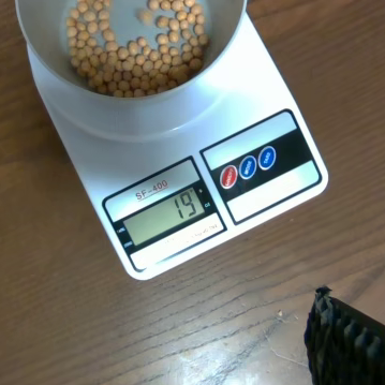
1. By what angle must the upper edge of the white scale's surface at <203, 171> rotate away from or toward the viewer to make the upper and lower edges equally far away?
Turn it 4° toward the viewer
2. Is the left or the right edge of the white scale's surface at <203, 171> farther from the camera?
Right
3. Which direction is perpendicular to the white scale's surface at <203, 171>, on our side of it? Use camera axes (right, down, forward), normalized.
[0.14, 0.00, -0.99]
